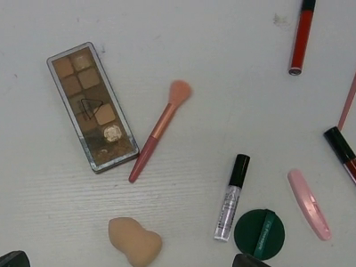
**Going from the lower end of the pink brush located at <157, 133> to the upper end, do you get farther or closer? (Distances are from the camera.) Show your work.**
Ends: upper <185, 81>; lower <130, 182>
Axis, lower to upper (right, down, forward): [0.46, -0.84, 0.29]
Result: Farther.

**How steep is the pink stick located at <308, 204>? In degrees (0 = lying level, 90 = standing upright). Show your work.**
Ends: upper <291, 170>; lower <327, 240>
Axis, lower to upper (right, down, forward): [-0.45, -0.86, 0.23]
Up: [0.10, -0.30, -0.95]
Result: 0°.

